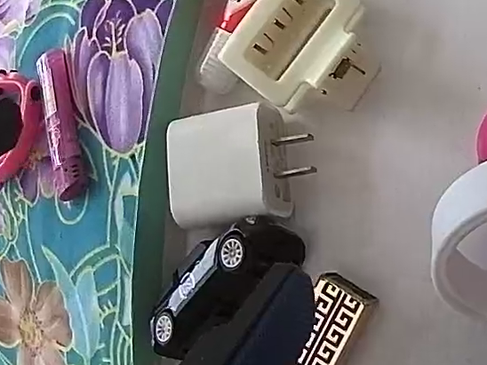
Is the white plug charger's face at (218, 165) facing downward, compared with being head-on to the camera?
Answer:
No
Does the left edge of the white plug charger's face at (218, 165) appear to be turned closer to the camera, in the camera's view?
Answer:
No
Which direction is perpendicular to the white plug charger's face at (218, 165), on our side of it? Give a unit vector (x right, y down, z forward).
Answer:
(-0.47, -0.11, -0.87)
